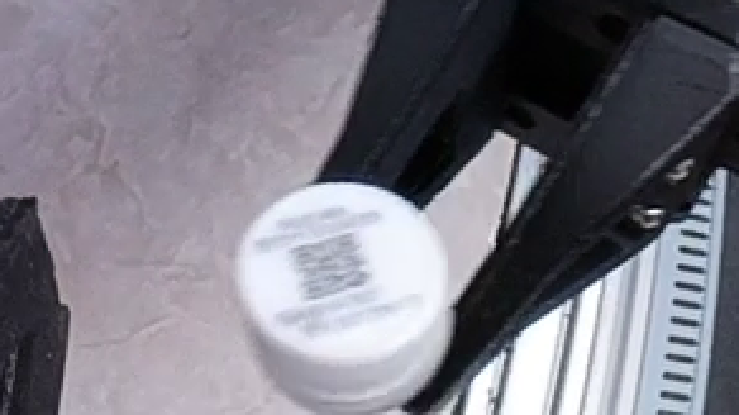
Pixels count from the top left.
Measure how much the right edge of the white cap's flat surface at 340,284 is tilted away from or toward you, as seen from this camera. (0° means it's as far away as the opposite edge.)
1 deg toward me
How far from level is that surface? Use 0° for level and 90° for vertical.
9 deg
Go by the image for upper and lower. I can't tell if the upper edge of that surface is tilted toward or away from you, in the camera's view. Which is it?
away from me
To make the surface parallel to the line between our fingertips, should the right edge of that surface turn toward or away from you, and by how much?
turn it 4 deg toward me
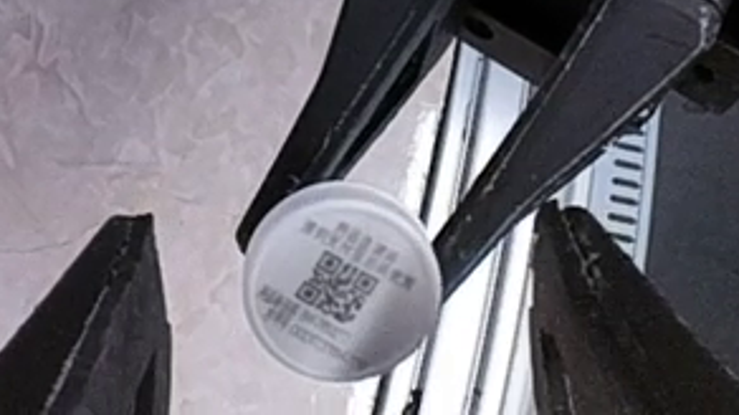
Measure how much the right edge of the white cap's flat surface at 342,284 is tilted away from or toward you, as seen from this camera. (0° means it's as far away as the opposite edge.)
2 deg toward me
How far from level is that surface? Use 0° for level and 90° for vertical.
25 deg
